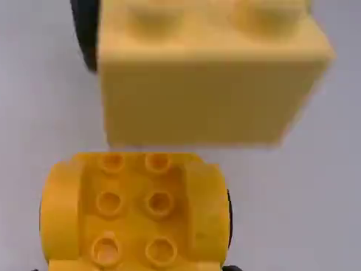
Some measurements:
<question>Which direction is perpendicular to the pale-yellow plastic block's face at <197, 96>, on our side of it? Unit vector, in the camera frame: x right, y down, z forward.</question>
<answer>x=0.11, y=0.76, z=-0.64</answer>
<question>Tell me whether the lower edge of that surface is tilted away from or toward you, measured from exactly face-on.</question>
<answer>away</answer>
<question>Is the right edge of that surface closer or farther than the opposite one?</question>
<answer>farther</answer>
